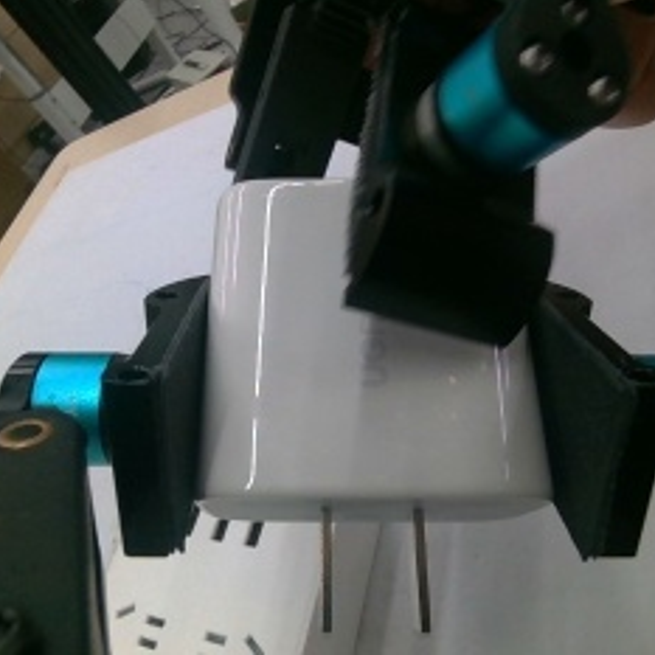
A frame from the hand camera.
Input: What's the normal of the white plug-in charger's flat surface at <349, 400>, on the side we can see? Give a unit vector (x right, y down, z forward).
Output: [0.01, -0.32, -0.95]
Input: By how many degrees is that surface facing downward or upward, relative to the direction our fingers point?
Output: 37° up
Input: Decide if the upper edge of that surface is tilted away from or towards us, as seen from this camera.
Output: away
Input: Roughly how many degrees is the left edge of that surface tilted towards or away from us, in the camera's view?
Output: 3° towards
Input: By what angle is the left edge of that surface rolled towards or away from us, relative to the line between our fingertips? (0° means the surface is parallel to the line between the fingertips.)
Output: 1° away
